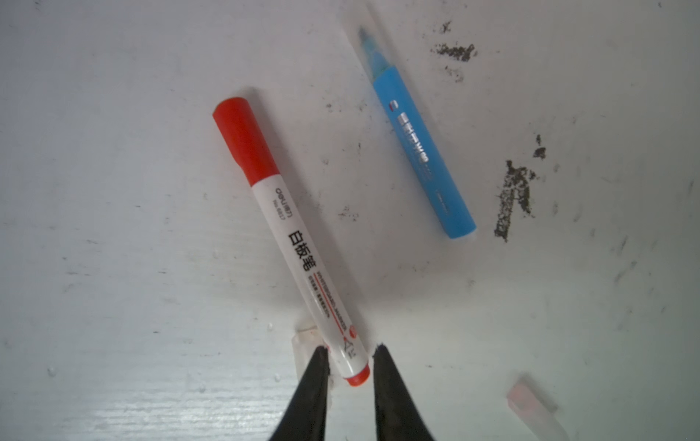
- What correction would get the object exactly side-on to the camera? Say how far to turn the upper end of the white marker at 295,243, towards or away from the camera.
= turn it away from the camera by 3°
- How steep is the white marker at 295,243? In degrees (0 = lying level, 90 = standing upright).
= 1°
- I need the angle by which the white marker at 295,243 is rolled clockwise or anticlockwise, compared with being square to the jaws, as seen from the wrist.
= anticlockwise by 28°
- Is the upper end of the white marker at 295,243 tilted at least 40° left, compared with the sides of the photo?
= no
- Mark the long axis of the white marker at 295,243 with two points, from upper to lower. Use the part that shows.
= 226,99 and 363,383
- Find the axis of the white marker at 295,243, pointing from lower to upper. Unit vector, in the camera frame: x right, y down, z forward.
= [-0.45, -0.89, -0.06]
